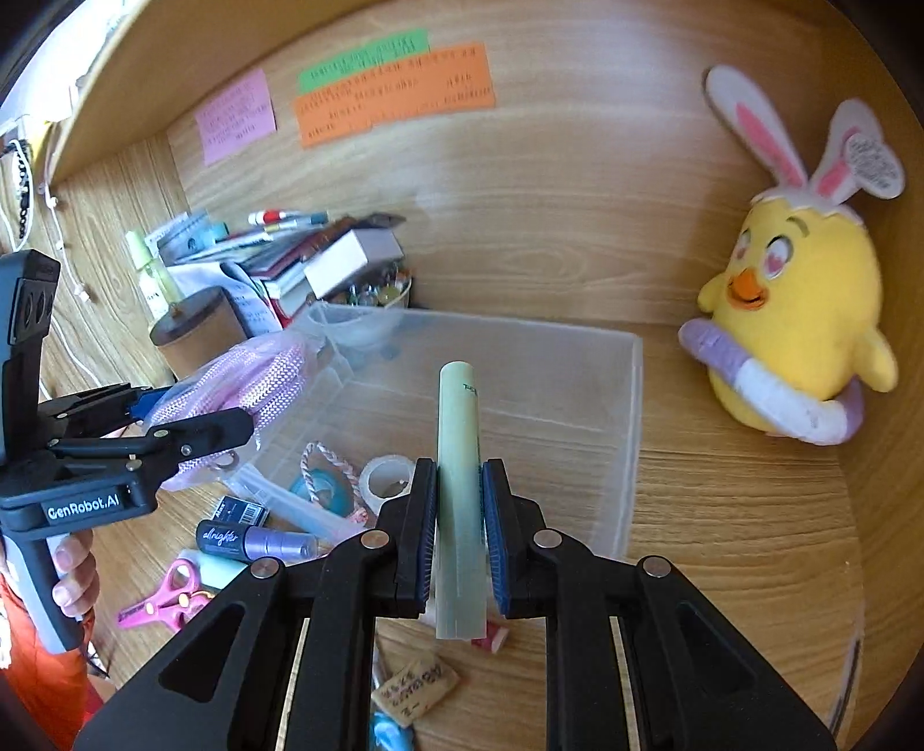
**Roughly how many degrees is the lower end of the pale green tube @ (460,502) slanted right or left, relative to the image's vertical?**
0 degrees

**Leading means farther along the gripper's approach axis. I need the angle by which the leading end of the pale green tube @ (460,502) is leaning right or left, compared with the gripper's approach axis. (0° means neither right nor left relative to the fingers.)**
0 degrees

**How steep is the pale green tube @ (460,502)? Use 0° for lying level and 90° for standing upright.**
5 degrees

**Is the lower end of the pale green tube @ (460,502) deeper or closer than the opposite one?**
closer

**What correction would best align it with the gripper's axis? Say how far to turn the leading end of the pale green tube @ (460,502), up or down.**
turn it 32 degrees down

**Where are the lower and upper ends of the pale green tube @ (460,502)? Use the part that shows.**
(461,641) and (459,361)

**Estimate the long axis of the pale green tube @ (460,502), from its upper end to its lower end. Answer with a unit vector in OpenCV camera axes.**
x=0.01, y=0.71, z=-0.70

